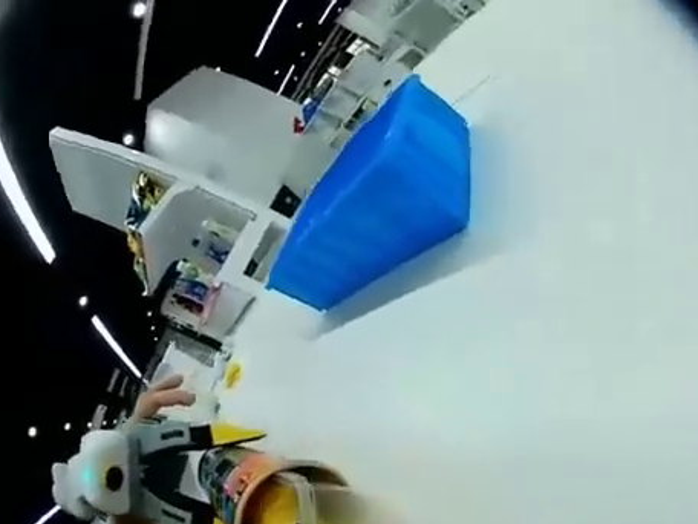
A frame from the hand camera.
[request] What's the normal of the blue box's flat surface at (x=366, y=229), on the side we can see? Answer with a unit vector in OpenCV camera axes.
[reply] x=-0.19, y=0.81, z=-0.56
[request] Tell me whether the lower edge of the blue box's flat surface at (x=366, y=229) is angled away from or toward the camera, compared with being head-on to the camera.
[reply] Away from the camera.
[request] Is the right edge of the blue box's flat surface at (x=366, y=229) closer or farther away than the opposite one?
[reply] Closer.
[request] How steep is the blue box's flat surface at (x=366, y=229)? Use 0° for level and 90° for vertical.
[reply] 85°.
